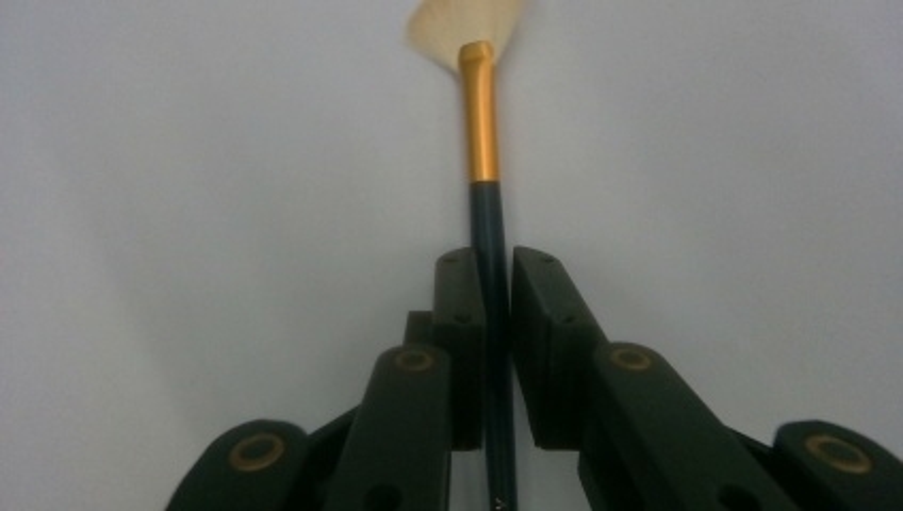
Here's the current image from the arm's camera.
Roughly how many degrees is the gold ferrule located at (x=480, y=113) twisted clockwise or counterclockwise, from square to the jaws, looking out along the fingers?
counterclockwise by 4°

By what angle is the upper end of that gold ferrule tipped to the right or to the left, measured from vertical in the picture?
to the left by 4°

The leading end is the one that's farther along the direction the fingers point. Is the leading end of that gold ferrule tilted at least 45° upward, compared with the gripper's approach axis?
yes

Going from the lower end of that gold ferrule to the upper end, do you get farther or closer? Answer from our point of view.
farther

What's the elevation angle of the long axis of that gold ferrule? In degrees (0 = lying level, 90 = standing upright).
2°

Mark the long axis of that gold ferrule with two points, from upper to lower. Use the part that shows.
(x=475, y=41) and (x=485, y=180)

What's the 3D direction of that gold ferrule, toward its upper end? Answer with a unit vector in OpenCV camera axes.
(-0.06, -0.99, 0.09)

